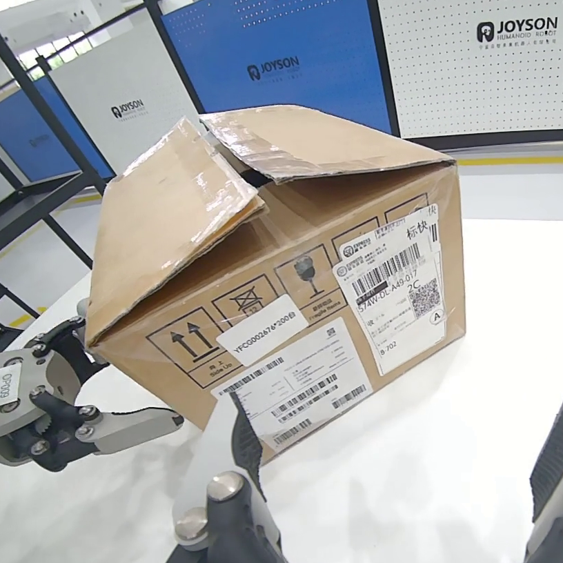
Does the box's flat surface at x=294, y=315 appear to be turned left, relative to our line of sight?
nope
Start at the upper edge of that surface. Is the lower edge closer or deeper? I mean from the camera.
deeper
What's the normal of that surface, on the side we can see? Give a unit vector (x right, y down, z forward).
x=0.25, y=0.43, z=-0.86
